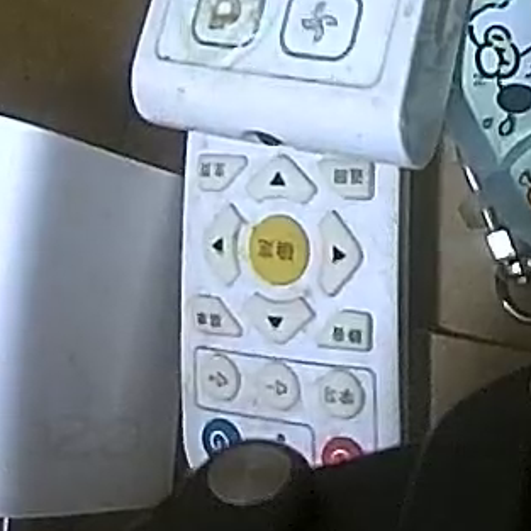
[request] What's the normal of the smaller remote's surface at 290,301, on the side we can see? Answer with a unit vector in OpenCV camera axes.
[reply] [-0.46, 0.01, -0.89]
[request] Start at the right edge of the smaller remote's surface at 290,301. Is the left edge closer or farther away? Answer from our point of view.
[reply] farther away
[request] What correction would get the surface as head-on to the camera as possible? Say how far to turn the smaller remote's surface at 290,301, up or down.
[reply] turn it up by 3 deg
